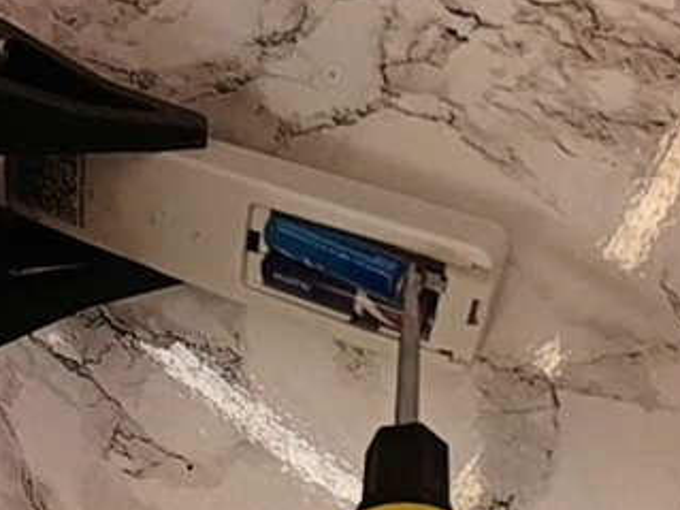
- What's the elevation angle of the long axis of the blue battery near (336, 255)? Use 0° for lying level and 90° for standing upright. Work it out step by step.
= Ends: left (265, 226); right (407, 283)
Axis, right to left (right, down, forward): x=-0.90, y=-0.36, z=0.26
Up: x=-0.33, y=-0.06, z=-0.94
Result: 5 deg.
